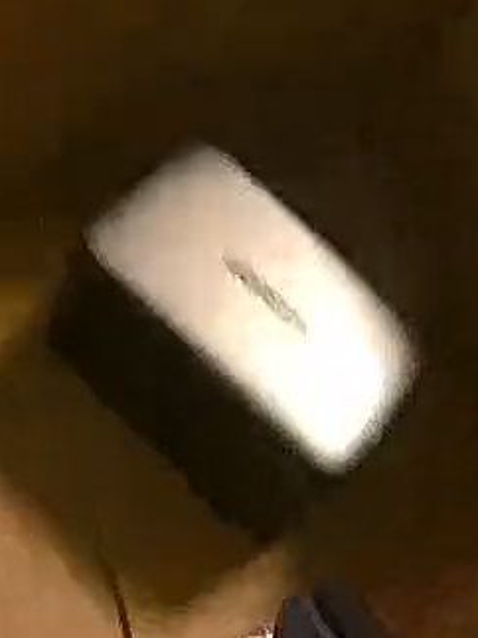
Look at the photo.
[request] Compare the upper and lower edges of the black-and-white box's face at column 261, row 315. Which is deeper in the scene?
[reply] upper
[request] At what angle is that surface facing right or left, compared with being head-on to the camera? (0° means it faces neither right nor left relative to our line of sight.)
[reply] right by 20°
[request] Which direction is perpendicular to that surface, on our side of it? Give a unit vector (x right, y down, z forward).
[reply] x=0.29, y=-0.45, z=-0.84
